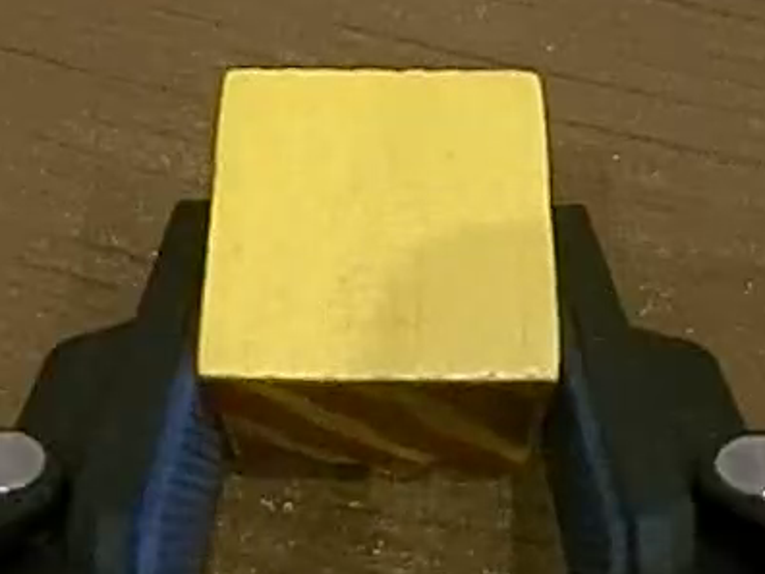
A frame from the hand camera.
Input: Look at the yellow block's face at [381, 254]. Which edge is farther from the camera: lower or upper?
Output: The upper edge.
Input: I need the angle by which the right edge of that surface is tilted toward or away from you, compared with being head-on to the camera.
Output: 1 degree toward me.
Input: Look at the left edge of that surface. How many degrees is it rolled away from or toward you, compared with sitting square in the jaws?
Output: 0 degrees.
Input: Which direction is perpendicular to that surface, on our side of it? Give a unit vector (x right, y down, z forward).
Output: (-0.01, -0.45, -0.89)
